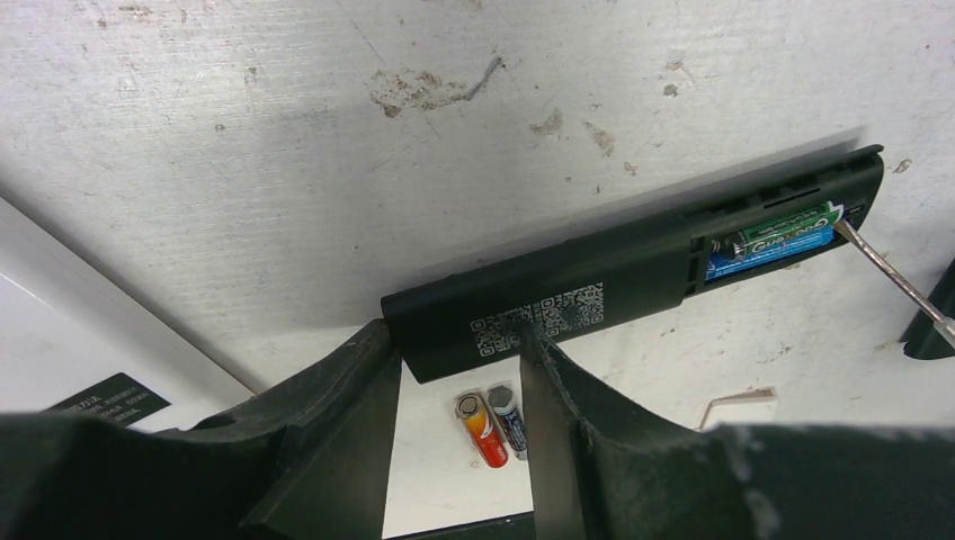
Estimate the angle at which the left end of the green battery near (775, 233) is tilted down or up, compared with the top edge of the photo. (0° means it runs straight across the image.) 18 degrees down.
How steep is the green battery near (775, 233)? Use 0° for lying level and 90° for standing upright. 2 degrees.
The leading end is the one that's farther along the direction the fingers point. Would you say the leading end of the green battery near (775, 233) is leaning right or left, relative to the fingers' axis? Right.
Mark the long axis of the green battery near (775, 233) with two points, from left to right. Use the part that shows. (713, 253) and (844, 210)
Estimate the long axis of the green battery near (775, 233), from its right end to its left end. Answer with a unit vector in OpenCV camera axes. x=-0.95, y=0.31, z=-0.03
